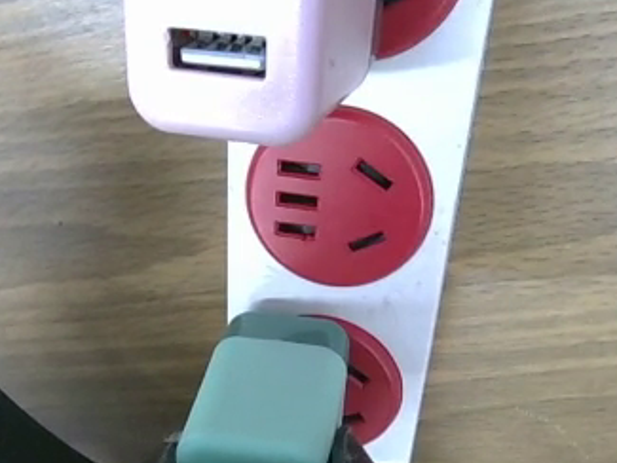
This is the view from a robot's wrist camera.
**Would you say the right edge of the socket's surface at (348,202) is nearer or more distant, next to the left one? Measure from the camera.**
Nearer

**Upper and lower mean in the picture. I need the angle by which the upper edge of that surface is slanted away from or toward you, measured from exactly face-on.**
Toward by 23 deg

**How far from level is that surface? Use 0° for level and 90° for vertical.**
4 deg

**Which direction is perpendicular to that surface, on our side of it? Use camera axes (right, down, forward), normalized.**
[-0.21, 0.42, -0.88]

